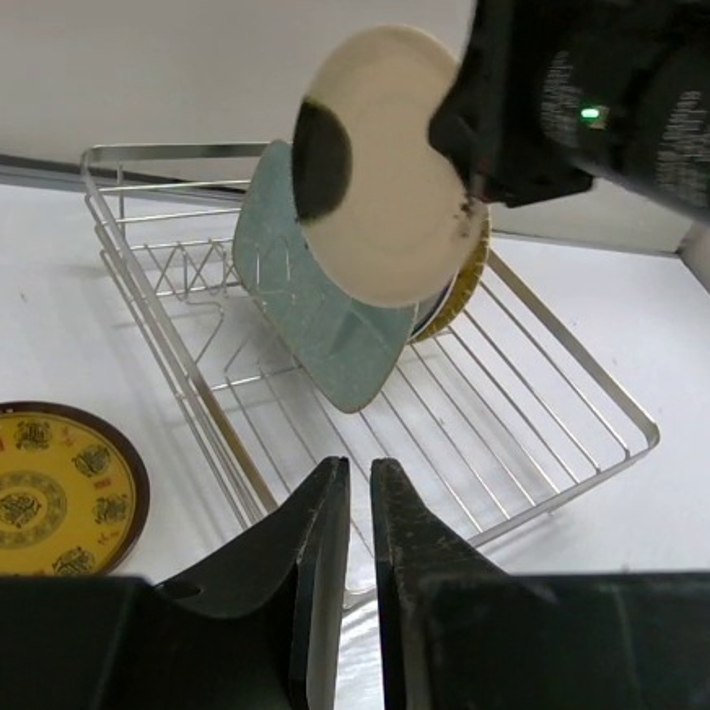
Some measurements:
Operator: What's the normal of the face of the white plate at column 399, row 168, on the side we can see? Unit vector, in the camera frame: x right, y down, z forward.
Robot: (-0.70, 0.24, -0.67)
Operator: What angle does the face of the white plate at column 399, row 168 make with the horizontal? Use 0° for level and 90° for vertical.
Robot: 86 degrees
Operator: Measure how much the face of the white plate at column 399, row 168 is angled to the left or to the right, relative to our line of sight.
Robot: To the left by 41 degrees
